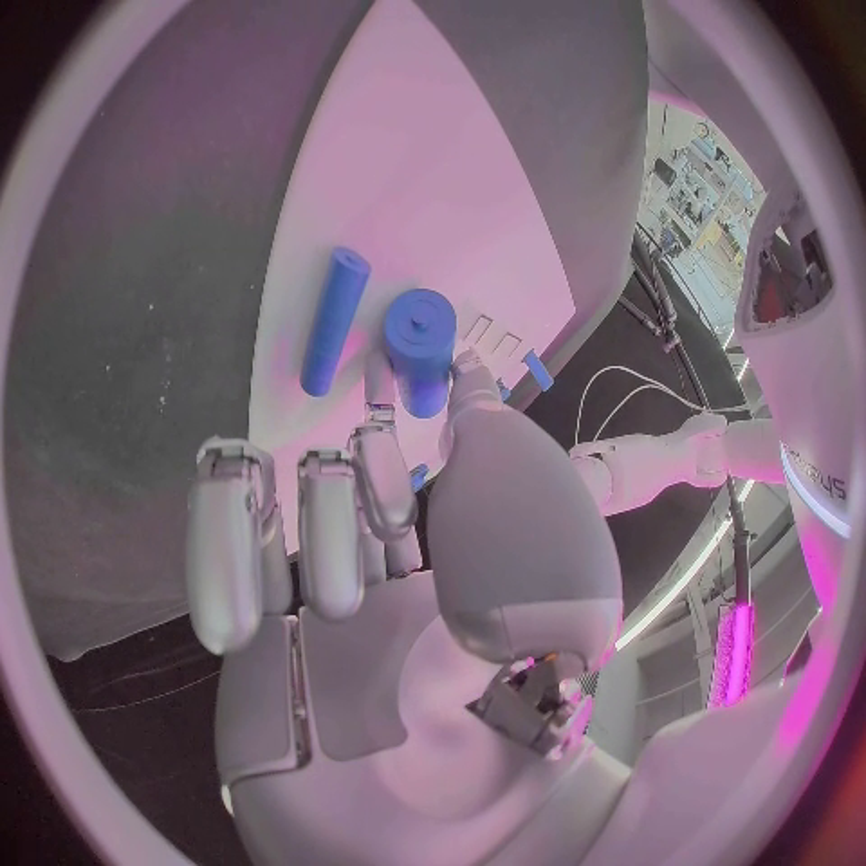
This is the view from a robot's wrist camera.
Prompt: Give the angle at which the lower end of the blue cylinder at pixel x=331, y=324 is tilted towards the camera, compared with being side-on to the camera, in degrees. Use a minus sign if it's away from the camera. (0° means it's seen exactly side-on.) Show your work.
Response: Ends: lower x=312, y=395; upper x=355, y=253
Axis, upper to lower (right, down, forward): x=-0.53, y=0.62, z=0.58
Result: -32

